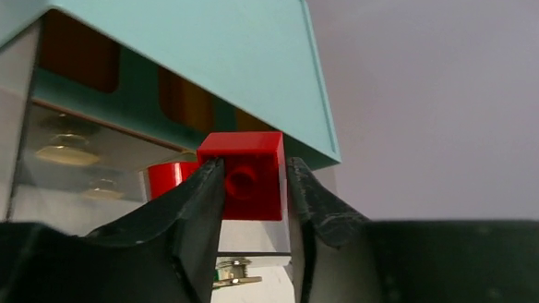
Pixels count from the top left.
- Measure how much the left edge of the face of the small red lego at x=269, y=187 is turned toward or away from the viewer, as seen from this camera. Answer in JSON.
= {"direction": "away", "degrees": 10}
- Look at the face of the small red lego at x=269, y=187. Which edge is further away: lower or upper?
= lower
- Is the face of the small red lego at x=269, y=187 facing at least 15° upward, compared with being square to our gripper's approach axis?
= yep
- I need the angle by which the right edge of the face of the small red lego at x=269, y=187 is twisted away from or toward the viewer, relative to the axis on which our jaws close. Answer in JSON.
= {"direction": "toward", "degrees": 9}
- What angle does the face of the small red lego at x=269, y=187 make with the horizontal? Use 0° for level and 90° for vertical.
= 80°
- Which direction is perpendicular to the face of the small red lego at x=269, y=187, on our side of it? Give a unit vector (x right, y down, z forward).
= (-0.16, 0.37, -0.91)
